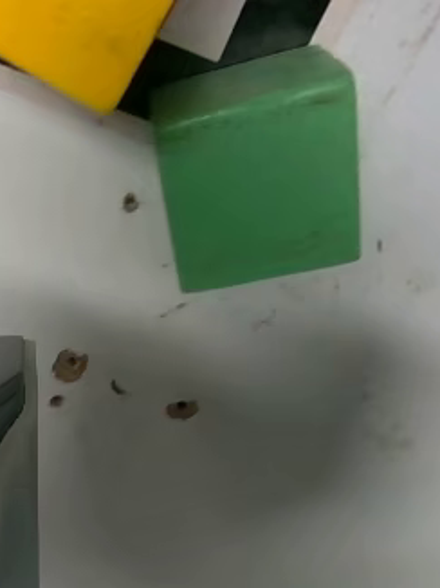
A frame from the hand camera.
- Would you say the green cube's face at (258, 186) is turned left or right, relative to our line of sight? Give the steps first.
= Normal (right, down, forward): x=0.09, y=0.46, z=-0.88
Result: Right.
